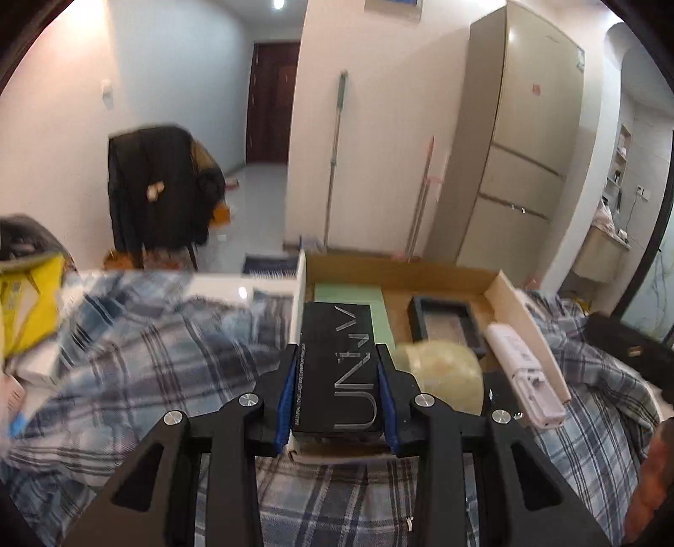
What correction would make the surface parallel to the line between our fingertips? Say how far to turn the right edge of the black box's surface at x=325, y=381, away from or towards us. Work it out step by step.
Normal (right, down, forward): [0.07, -0.73, -0.68]
Line between the fingertips: [1.00, 0.01, 0.01]
Result: Turn it 3 deg towards us

